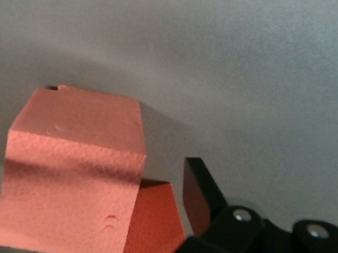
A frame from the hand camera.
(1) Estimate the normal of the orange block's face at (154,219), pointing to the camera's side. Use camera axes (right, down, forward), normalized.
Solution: [-0.12, -0.87, -0.48]
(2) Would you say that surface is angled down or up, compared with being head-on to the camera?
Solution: up
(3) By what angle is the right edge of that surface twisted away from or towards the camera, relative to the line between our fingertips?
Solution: towards the camera by 10°
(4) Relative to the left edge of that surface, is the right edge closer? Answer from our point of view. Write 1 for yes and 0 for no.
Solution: 1
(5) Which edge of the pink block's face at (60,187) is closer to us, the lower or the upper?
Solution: the upper edge
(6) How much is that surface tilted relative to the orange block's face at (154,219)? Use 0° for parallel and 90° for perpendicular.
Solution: 88°
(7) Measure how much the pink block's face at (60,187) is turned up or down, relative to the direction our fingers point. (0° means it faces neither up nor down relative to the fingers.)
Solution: down by 7°
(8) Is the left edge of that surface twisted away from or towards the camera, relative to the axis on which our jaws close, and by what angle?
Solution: away from the camera by 1°
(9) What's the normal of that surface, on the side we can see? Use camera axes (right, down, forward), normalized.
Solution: [0.16, 0.42, -0.89]
